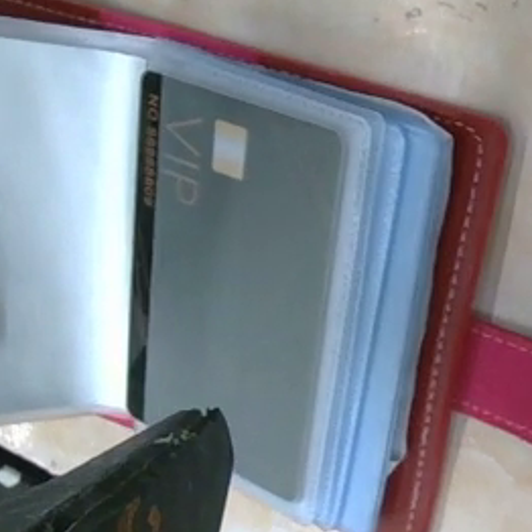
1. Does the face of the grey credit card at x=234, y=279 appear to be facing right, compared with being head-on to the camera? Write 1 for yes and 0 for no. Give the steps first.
Normal (right, down, forward): (-0.64, 0.22, -0.74)
Result: 0
